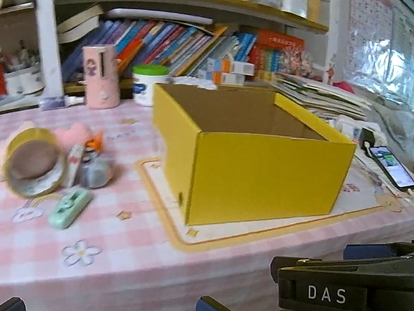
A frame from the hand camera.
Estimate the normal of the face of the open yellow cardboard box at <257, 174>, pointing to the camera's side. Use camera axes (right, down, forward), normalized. (0.33, 0.47, -0.82)
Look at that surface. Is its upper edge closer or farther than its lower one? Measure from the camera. Closer.
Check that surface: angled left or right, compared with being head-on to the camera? Right.
